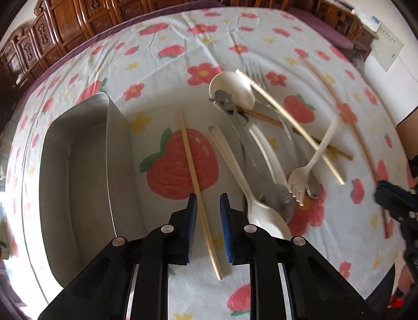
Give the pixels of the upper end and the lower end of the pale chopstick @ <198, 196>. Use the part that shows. <179, 109> and <220, 280>
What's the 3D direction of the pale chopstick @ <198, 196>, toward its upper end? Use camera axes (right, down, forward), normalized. [-0.24, -0.91, 0.33]
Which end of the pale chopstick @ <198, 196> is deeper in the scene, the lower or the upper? upper
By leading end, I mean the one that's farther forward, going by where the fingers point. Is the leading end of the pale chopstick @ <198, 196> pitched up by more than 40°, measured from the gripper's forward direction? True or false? true
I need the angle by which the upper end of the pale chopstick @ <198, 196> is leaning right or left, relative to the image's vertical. 13° left
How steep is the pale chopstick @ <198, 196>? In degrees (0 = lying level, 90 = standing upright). 0°
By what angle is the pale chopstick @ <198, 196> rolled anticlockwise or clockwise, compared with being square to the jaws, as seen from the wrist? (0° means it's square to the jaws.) 17° anticlockwise
